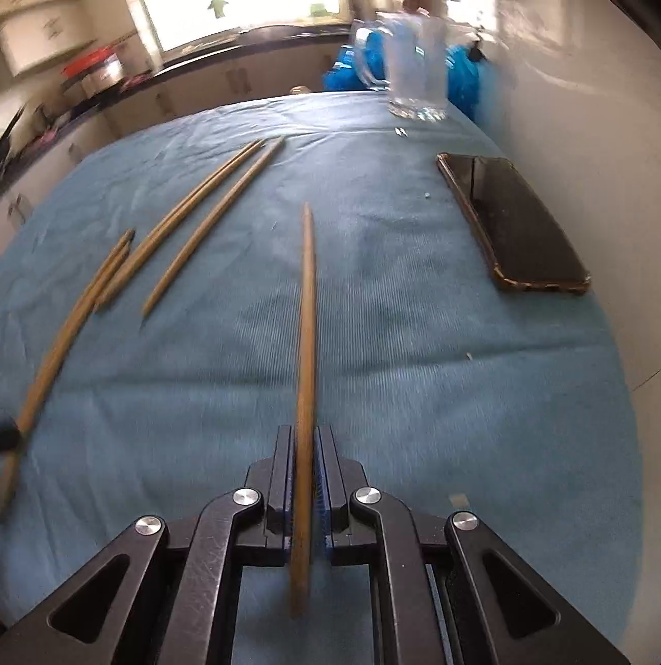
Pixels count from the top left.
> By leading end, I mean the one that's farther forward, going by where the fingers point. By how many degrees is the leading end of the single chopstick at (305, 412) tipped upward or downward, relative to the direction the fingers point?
44 deg upward
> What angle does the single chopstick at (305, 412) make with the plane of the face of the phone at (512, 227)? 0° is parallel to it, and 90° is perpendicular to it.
2 deg
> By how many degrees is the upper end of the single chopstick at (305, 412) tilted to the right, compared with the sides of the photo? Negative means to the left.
1
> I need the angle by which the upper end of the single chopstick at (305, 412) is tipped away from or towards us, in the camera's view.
33 deg away from us
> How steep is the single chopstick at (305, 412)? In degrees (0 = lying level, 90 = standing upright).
2 deg
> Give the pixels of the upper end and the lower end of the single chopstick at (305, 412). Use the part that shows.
(310, 204) and (299, 616)
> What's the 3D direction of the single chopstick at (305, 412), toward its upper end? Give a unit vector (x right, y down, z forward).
x=-0.02, y=-0.82, z=0.57
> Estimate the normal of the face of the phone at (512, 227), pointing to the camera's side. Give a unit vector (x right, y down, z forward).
x=-0.12, y=-0.53, z=-0.84
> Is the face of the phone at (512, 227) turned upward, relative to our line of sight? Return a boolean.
true
